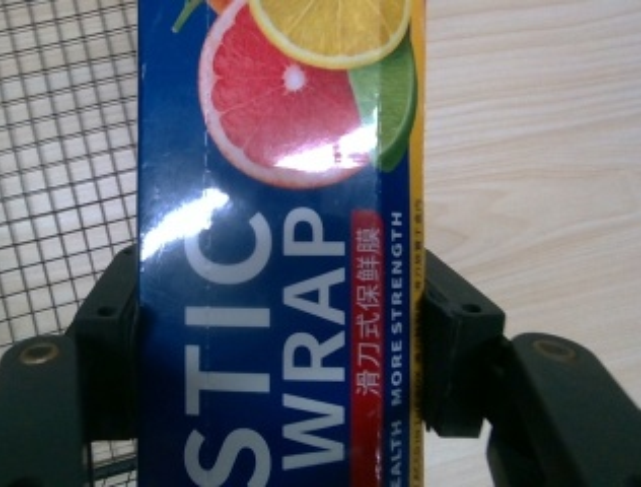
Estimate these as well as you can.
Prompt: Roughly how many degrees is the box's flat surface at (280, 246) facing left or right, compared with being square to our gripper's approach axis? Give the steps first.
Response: Normal (right, down, forward): (0.17, -0.01, -0.99)
Fingers: (-0.20, -0.30, 0.93)
Result: left by 2 deg

